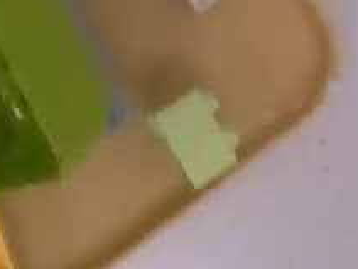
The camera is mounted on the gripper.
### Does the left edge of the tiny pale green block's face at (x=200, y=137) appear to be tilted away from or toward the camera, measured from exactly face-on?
toward

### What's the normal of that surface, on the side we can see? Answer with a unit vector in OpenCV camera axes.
(0.19, 0.11, -0.98)

